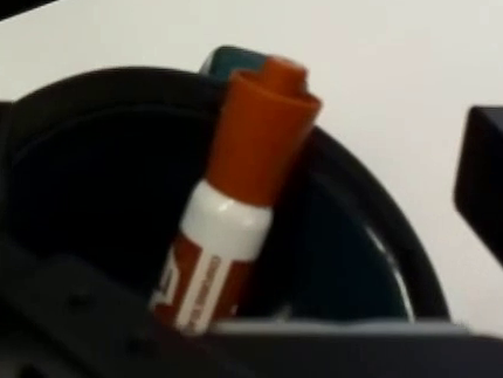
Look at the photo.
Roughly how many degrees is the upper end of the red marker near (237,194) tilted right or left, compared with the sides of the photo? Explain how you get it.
Ends: upper (291,61); lower (181,331)
Result: 22° right
